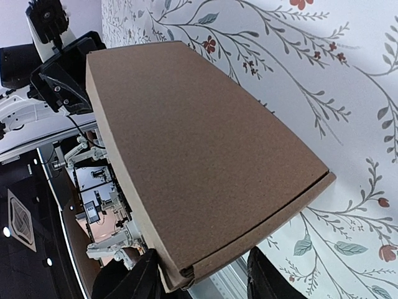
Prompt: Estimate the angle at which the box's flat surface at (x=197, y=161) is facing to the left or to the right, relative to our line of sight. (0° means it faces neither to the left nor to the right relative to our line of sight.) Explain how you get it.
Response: Normal (right, down, forward): (0.11, -0.65, -0.76)
Result: right by 7 deg

